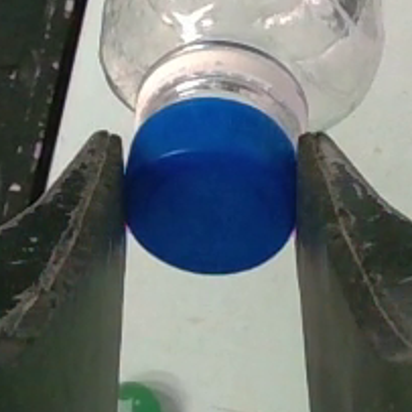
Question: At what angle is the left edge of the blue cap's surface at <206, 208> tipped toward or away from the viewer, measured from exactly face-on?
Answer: 0°

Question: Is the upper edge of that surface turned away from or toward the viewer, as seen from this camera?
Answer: toward

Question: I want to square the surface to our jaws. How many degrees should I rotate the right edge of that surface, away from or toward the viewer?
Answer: turn it 1° toward the viewer

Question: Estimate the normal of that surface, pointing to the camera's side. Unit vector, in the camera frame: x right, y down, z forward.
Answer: (0.01, 0.53, -0.85)

